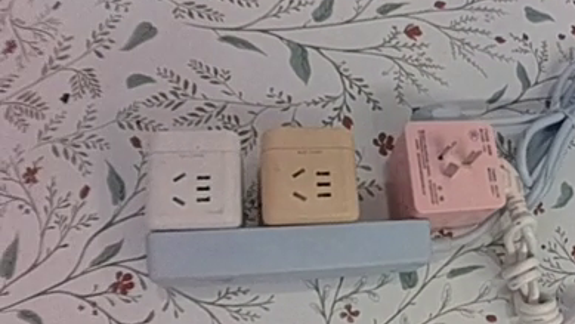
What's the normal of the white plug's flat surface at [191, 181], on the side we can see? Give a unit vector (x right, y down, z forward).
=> x=0.05, y=-0.31, z=-0.95
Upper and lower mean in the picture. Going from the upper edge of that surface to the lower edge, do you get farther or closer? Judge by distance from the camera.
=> closer
